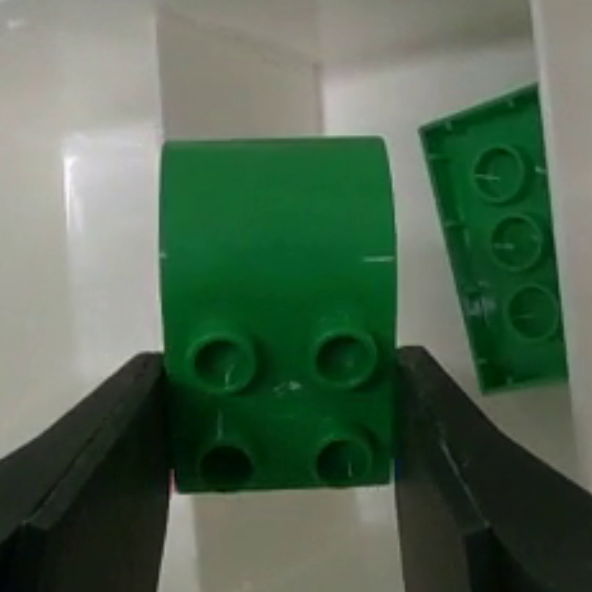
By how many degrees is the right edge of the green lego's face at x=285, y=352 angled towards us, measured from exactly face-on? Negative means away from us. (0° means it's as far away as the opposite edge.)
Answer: -1
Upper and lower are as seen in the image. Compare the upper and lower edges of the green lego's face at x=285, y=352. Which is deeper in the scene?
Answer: lower
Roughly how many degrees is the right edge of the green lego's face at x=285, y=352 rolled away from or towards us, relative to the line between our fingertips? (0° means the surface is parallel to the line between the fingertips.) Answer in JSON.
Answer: {"direction": "away", "degrees": 3}
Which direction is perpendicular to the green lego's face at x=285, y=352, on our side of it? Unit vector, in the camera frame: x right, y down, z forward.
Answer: [0.03, 0.24, -0.97]
